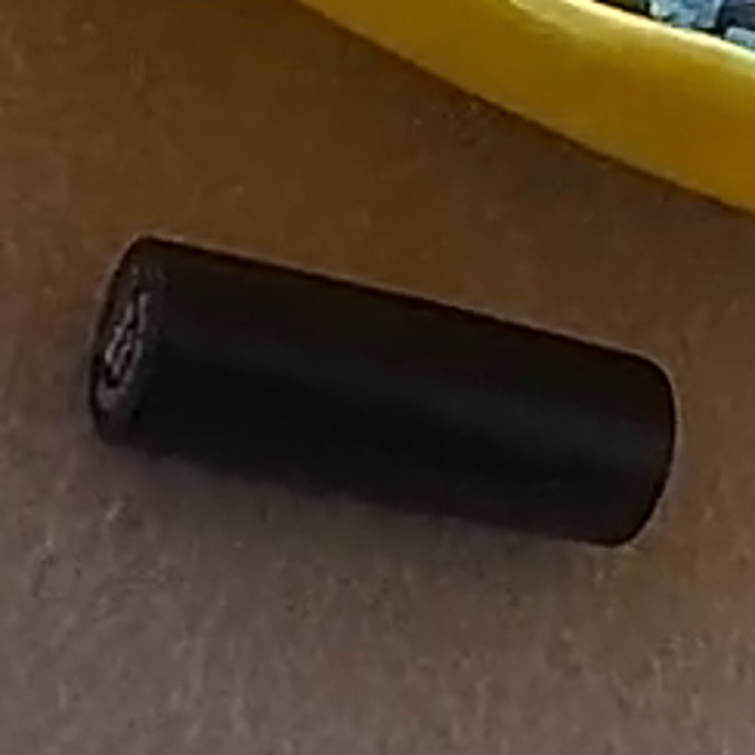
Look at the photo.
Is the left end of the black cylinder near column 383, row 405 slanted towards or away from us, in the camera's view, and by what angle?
25° towards us.
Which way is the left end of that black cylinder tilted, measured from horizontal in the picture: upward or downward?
Upward.
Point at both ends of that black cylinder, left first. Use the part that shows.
column 93, row 325 and column 668, row 488
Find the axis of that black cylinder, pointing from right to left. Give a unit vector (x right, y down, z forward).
x=-0.88, y=-0.24, z=-0.41
